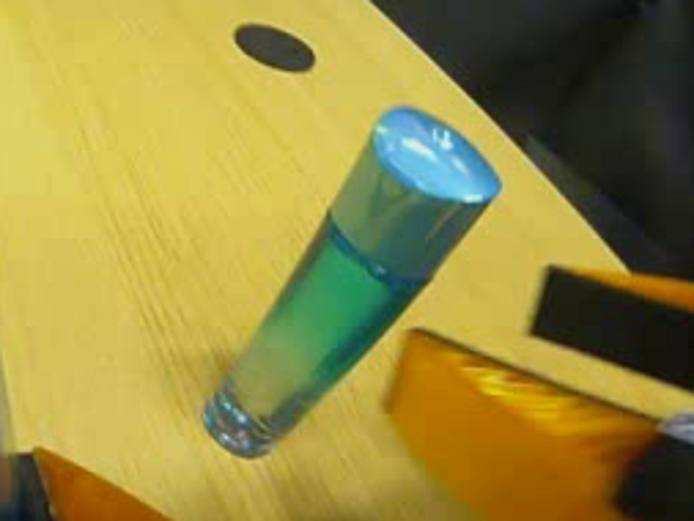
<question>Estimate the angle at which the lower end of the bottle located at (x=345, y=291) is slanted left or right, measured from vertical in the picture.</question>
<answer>36 degrees left</answer>
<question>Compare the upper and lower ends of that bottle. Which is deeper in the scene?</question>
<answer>lower</answer>
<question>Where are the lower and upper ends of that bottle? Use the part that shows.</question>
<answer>(x=221, y=446) and (x=454, y=127)</answer>
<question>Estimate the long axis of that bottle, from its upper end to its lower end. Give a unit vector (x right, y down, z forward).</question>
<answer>[-0.40, 0.65, 0.65]</answer>
